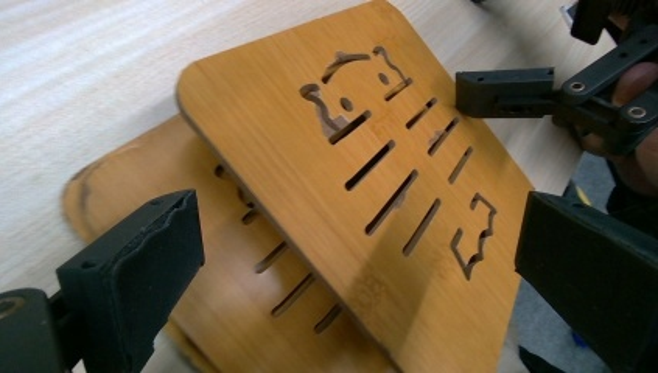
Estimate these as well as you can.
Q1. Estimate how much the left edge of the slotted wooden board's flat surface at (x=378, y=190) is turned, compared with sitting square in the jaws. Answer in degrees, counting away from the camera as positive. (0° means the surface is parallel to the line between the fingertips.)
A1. -31

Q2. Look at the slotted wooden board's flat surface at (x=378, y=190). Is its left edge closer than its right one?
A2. yes

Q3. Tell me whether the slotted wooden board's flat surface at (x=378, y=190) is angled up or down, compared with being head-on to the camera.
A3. up

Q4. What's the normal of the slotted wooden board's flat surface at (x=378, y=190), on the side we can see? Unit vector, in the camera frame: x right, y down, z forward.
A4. x=0.52, y=-0.36, z=-0.77

